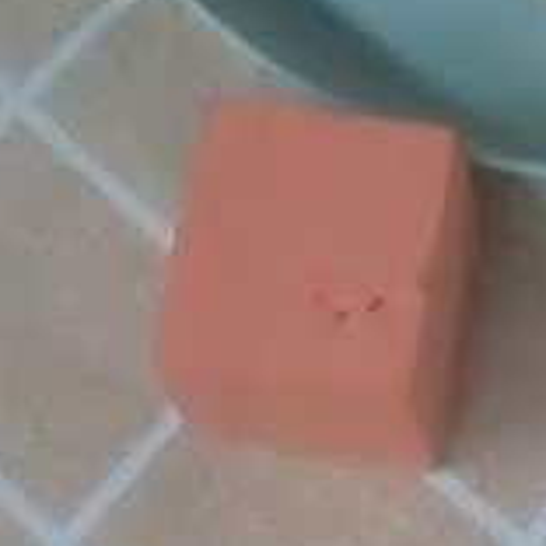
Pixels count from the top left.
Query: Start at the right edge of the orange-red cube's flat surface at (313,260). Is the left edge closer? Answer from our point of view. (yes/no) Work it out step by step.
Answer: Normal (right, down, forward): [-0.18, -0.32, -0.93]
Result: no
